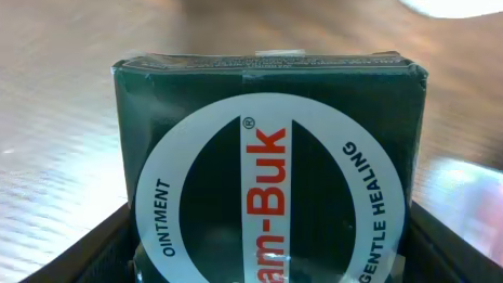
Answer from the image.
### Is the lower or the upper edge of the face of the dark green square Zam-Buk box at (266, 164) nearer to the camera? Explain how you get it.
Normal (right, down, forward): (-0.05, 0.32, -0.94)
Result: the upper edge

